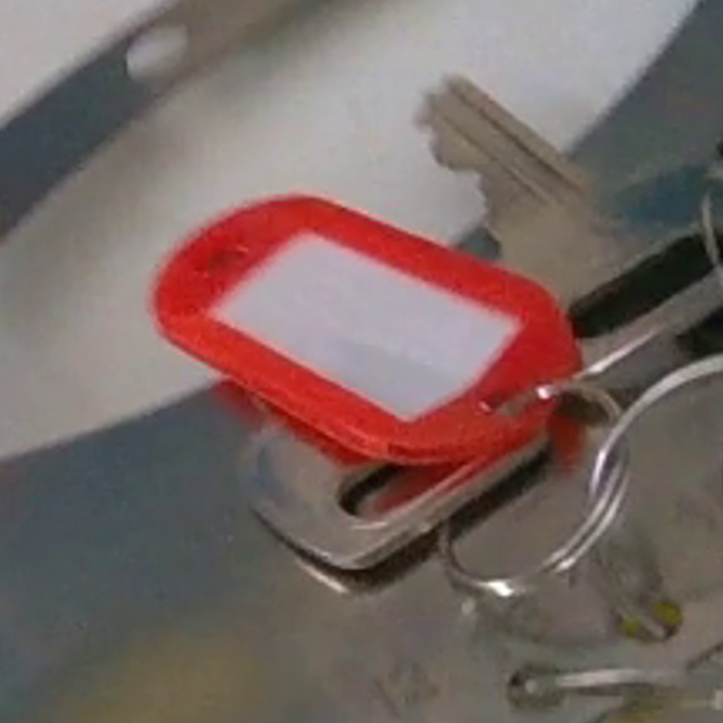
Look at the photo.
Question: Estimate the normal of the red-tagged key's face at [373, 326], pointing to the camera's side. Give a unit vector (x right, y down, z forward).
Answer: [-0.27, -0.65, -0.71]

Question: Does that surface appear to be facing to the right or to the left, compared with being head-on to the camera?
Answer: to the left

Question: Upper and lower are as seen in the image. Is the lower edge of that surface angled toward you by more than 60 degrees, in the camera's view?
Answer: no

